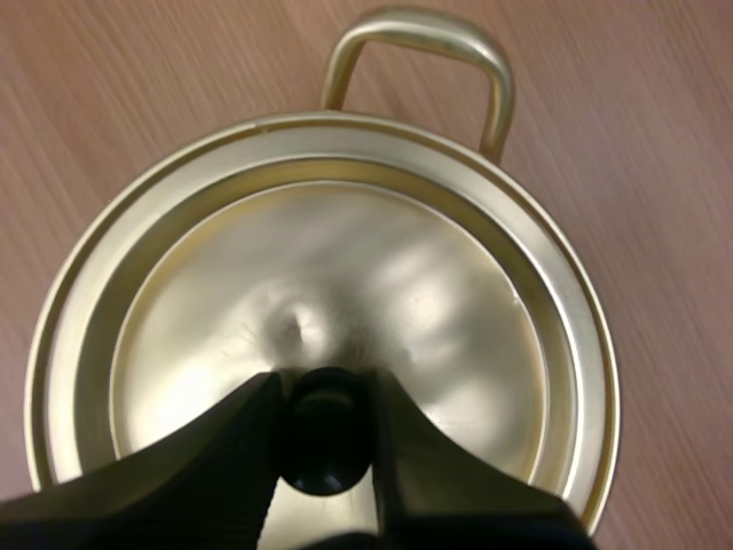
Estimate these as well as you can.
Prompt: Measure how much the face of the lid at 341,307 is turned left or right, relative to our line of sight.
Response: 5 degrees left

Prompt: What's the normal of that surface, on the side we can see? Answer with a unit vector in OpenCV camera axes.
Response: x=-0.04, y=0.01, z=-1.00

